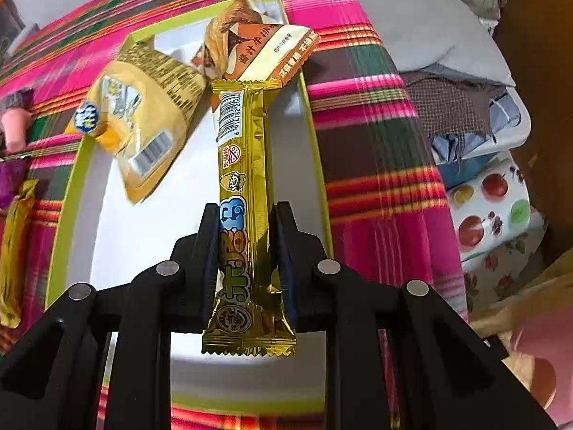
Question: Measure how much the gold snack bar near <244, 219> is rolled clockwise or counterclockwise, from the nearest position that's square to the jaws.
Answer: 3° counterclockwise

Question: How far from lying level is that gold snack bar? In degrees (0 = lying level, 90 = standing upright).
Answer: 8°

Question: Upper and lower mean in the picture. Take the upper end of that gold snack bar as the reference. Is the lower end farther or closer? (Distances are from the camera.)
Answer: Closer

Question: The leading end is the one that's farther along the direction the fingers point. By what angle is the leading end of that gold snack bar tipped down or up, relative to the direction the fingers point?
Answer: 46° up

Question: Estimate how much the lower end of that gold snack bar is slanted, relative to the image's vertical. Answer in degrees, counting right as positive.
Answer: 2

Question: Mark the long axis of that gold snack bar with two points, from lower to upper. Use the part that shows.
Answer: <250, 357> and <239, 79>

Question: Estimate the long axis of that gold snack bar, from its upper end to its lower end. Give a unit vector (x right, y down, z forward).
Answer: (0.09, 0.97, -0.22)

